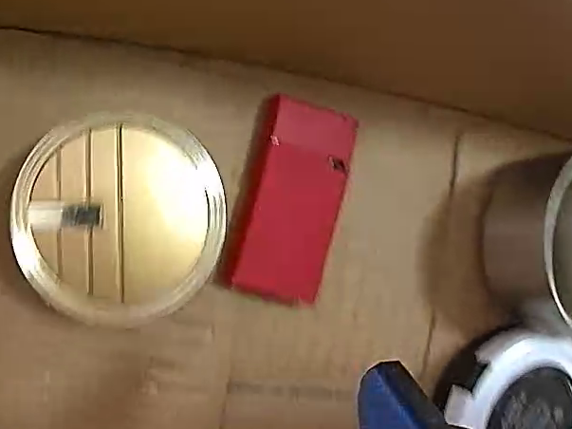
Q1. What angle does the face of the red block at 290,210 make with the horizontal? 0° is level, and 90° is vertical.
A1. 5 deg.

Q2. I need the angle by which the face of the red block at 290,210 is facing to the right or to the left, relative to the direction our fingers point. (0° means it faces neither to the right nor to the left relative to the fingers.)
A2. 7 deg to the right.

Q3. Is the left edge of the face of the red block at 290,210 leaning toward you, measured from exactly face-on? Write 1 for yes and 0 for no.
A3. 1

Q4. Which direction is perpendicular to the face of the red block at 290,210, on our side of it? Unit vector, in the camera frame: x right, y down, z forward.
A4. [0.36, 0.04, -0.93]

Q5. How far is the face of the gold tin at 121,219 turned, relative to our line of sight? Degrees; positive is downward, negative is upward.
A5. 2

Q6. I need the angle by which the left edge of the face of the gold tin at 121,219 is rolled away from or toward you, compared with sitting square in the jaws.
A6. 4 deg toward me.

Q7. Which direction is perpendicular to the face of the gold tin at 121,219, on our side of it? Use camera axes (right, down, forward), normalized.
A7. [0.31, 0.02, -0.95]

